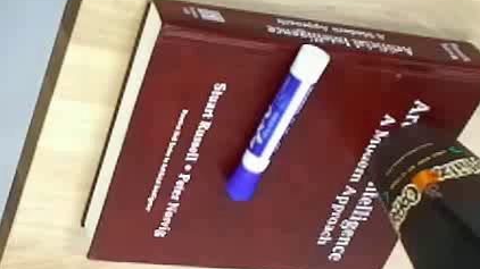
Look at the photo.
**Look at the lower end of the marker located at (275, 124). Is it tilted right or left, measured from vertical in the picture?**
left

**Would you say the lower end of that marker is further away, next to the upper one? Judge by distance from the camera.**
yes

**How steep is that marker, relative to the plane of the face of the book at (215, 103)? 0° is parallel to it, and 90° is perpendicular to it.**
2 degrees

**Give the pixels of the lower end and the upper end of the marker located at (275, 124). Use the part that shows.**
(232, 198) and (319, 47)

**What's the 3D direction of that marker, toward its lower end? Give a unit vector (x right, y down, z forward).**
[-0.41, 0.78, 0.48]

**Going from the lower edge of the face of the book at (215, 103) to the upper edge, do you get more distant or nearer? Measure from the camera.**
nearer

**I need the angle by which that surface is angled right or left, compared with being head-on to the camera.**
20 degrees right

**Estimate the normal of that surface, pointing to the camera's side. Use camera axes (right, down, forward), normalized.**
[0.30, 0.57, -0.76]

